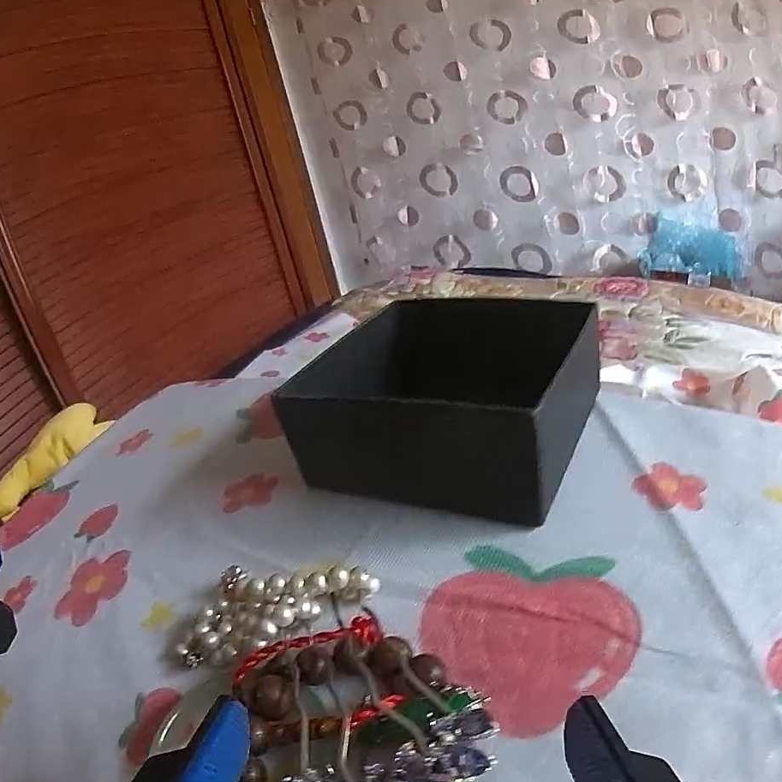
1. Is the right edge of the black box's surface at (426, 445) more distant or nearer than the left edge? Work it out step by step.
Normal (right, down, forward): x=-0.47, y=0.48, z=-0.74
Result: Nearer.
